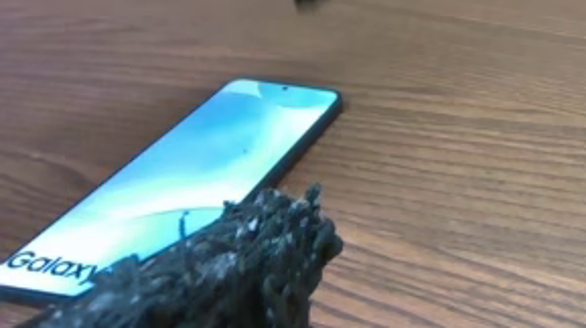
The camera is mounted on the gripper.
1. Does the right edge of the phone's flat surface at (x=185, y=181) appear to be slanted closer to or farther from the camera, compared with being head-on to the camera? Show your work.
Normal (right, down, forward): (-0.21, -0.76, -0.62)
Result: Closer to the camera
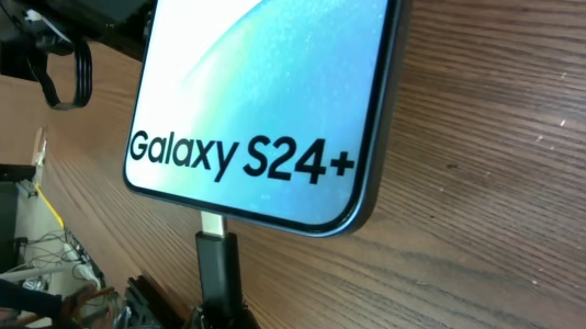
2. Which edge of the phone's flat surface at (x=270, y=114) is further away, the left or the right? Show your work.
Normal (right, down, forward): (-0.47, -0.18, -0.87)
Result: The left edge
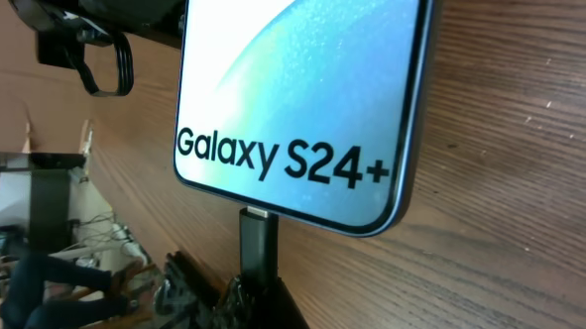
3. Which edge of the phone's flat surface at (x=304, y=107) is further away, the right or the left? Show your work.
Normal (right, down, forward): (-0.56, -0.02, -0.83)
Result: The left edge
